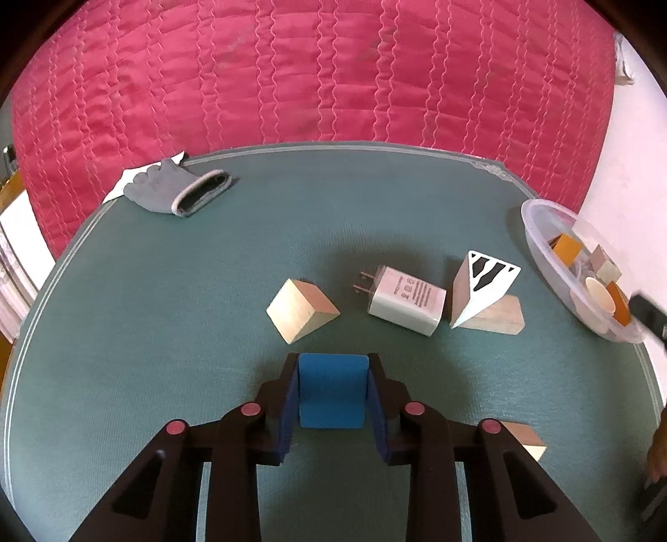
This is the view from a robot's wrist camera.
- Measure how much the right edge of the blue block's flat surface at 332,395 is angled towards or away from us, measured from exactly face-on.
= 1 degree towards us
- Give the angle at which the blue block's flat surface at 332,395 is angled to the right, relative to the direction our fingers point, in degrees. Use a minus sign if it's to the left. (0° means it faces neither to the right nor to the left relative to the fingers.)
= -1
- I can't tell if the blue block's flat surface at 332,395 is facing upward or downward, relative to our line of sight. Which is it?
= downward
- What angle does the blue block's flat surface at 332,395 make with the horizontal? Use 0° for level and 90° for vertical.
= 50 degrees
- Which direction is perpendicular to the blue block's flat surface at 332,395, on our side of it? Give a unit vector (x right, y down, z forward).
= x=-0.01, y=0.09, z=-1.00
